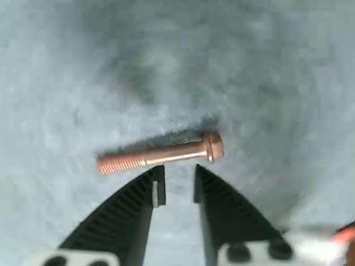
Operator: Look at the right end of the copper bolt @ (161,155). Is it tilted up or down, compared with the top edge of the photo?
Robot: Up
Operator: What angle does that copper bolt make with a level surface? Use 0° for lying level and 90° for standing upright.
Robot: 3 degrees
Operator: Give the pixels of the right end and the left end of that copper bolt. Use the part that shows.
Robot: (222,145) and (98,167)
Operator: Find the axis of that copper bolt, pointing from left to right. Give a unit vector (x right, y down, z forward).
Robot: x=0.98, y=-0.17, z=-0.03
